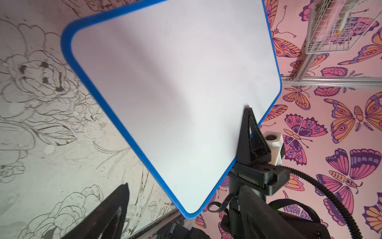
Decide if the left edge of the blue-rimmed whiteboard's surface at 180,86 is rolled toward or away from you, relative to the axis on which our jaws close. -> toward
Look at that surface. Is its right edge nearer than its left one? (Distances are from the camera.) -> no
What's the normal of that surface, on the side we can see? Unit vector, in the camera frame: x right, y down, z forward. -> x=0.61, y=0.07, z=-0.79
